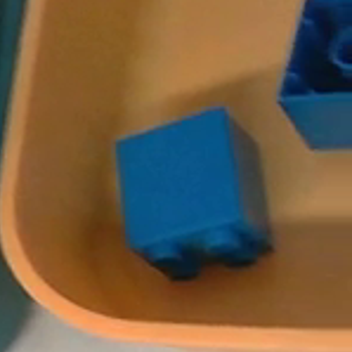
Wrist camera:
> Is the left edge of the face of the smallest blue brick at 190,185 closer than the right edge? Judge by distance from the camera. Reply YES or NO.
NO
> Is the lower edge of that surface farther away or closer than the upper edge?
Closer.
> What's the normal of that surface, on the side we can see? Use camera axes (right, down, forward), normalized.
x=-0.34, y=-0.38, z=-0.86
